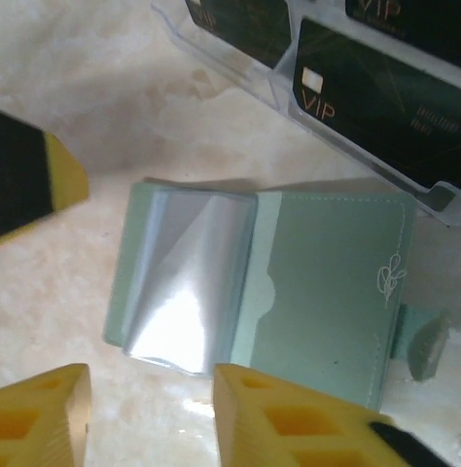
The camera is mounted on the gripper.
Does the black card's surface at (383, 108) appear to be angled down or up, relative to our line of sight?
down

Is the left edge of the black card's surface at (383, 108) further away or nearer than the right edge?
further away

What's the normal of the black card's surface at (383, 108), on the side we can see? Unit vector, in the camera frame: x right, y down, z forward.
[-0.76, 0.58, -0.30]

